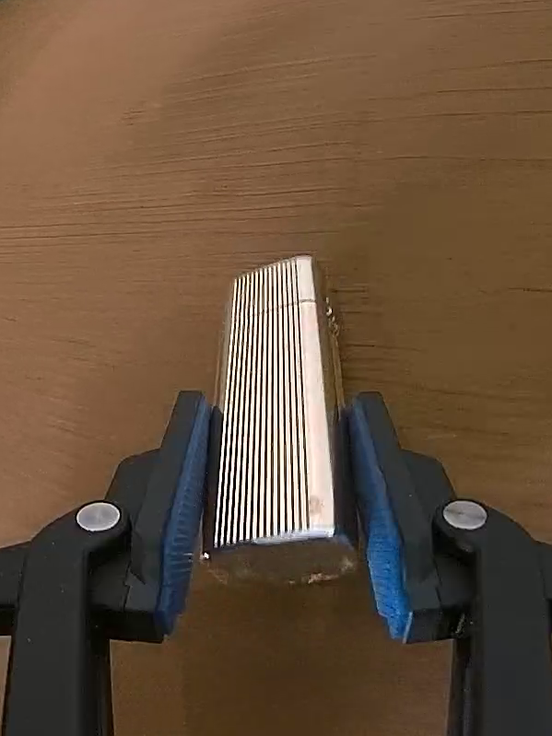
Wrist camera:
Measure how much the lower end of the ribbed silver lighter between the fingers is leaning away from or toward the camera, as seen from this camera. toward by 34 degrees
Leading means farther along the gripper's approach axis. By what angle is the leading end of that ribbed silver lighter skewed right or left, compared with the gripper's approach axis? right by 2 degrees
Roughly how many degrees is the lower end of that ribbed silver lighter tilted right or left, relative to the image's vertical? left by 1 degree
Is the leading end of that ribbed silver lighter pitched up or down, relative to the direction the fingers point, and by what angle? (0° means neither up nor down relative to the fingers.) up by 27 degrees
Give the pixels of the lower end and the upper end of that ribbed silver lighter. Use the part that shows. (276,581) and (285,255)
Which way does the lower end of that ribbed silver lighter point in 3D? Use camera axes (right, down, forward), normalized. [-0.03, 0.81, -0.59]
